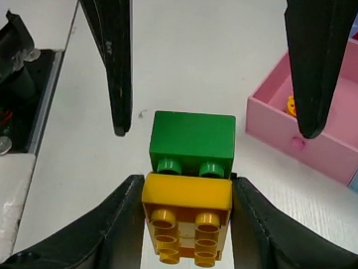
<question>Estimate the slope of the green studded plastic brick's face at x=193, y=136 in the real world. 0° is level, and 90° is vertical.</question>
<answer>3 degrees</answer>
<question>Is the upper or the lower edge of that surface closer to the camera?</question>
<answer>lower</answer>
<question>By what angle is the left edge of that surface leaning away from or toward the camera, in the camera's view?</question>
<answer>1 degree away</answer>
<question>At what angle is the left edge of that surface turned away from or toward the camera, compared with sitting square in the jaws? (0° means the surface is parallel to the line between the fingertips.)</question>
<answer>0 degrees</answer>
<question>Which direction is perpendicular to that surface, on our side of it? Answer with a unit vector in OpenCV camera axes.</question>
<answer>x=-0.05, y=-0.52, z=-0.85</answer>
